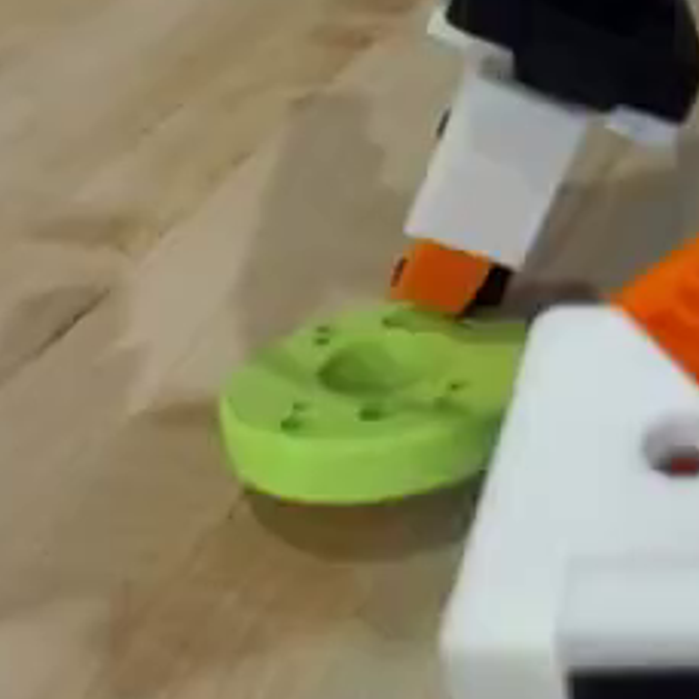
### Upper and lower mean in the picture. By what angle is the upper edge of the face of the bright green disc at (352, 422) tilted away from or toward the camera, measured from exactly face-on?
58° away from the camera

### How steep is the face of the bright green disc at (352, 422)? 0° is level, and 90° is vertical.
17°

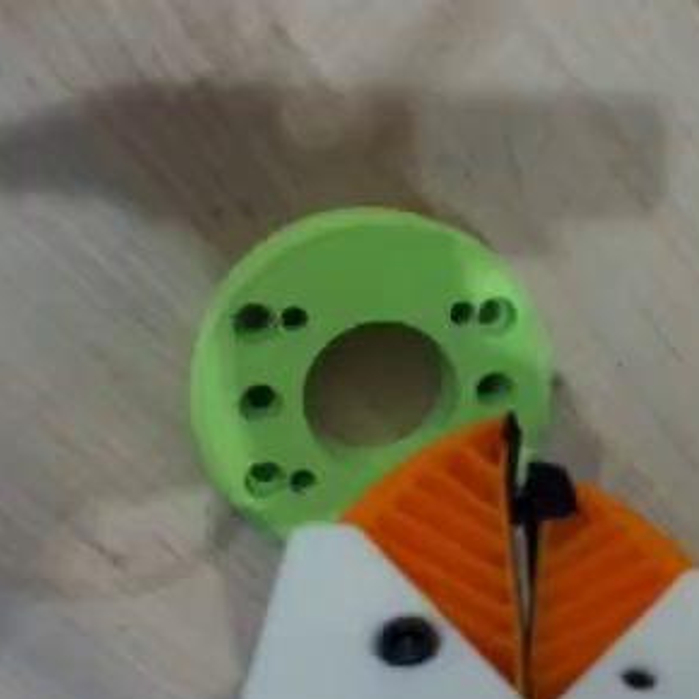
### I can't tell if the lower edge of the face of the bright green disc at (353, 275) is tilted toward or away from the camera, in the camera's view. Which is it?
away from the camera

